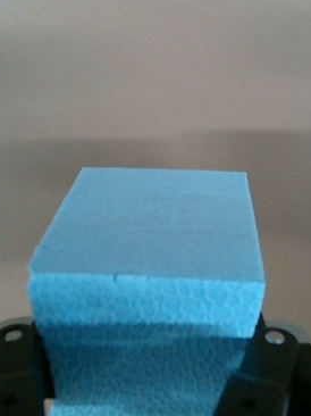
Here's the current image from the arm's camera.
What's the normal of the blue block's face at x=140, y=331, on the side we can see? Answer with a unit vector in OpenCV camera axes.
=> x=-0.06, y=0.49, z=-0.87
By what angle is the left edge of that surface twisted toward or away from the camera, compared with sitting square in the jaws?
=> 0 deg.
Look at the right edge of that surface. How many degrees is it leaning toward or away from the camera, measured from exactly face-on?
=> Toward by 6 deg.
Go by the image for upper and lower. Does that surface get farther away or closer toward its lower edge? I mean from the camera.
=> Farther away.
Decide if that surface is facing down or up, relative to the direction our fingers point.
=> Down.
